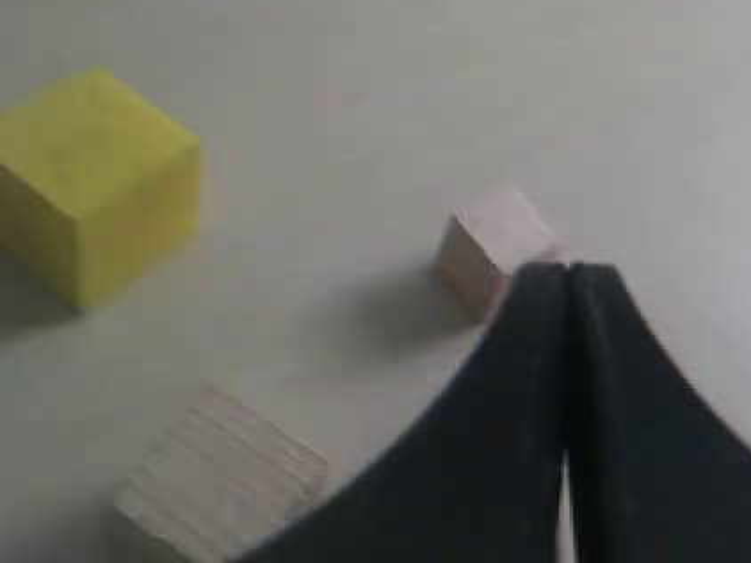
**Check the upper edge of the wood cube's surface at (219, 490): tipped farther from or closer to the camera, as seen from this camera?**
Farther from the camera

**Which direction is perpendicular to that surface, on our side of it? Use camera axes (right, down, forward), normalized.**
x=0.15, y=-0.58, z=-0.80

